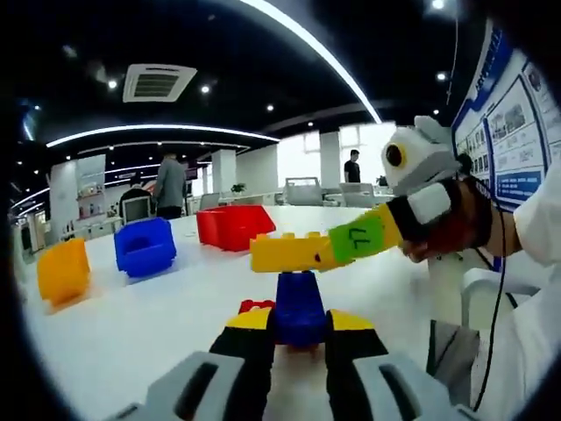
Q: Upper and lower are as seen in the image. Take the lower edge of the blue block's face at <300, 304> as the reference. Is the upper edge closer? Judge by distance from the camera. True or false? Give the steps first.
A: Normal (right, down, forward): x=-0.05, y=-0.97, z=-0.25
Result: False
